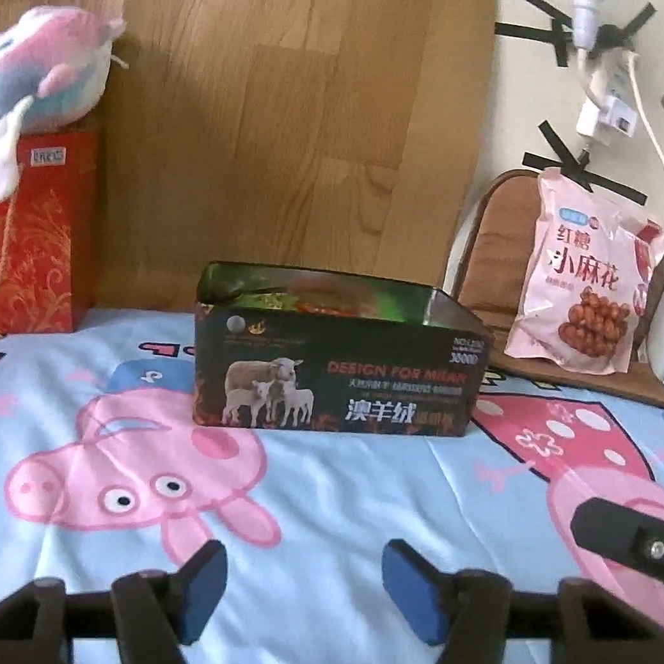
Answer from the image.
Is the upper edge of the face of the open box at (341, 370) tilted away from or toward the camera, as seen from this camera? Toward.
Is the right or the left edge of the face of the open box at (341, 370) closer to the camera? Left.
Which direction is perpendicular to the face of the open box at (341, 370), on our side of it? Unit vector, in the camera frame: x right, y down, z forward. x=0.18, y=0.35, z=-0.92
